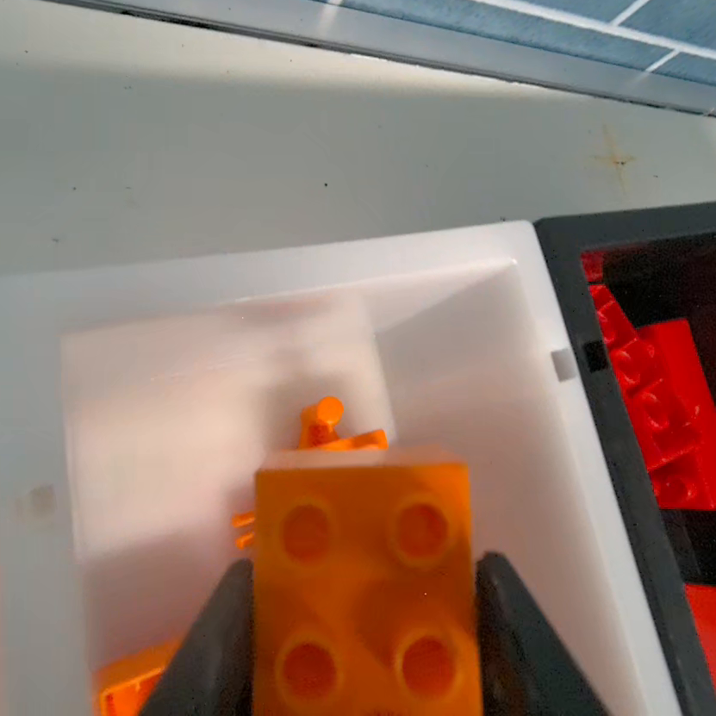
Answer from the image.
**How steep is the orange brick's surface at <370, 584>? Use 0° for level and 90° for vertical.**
26 degrees

